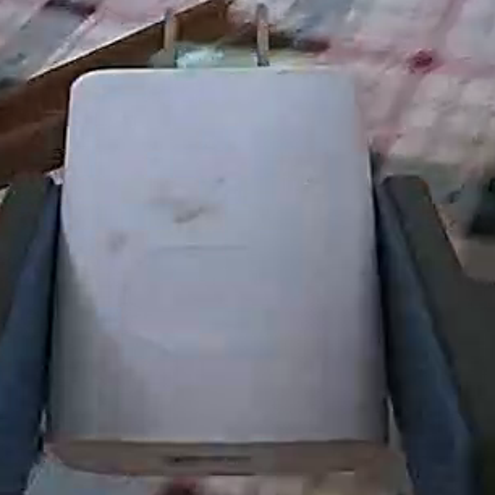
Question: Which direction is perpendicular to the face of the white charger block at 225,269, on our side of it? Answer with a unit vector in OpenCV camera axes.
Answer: (-0.03, -0.40, -0.92)

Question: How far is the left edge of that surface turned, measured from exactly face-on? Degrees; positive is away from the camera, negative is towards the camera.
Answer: 3

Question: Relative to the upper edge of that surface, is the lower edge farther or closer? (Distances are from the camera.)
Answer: Closer

